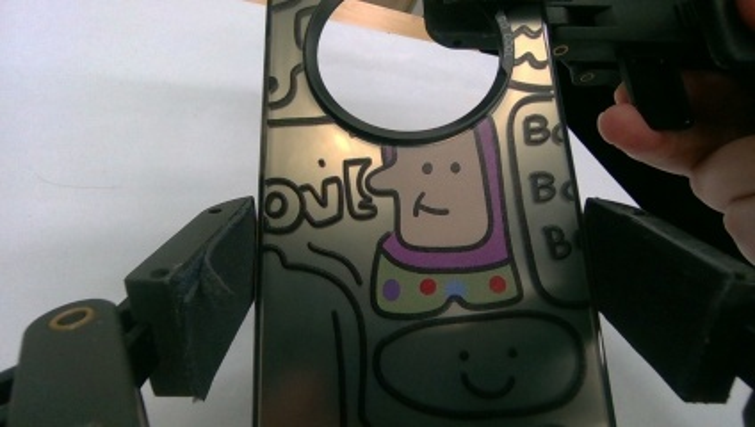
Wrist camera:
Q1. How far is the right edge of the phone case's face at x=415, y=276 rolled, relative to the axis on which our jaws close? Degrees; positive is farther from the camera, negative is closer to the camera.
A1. -2

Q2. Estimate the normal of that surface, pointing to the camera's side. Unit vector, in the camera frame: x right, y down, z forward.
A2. x=-0.03, y=-0.22, z=-0.97

